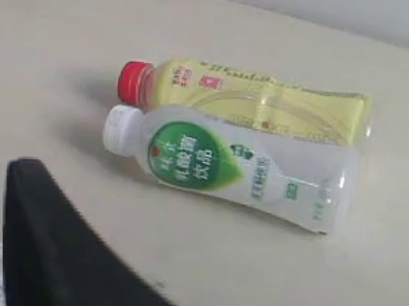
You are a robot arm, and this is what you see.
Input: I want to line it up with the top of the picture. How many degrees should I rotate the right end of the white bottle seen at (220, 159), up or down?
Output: turn it 18 degrees up
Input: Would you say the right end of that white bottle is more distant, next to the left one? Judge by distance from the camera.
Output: no
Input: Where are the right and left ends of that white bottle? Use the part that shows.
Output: (350, 200) and (106, 123)
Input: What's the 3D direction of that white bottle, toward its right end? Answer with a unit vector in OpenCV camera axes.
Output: [0.93, 0.27, -0.26]
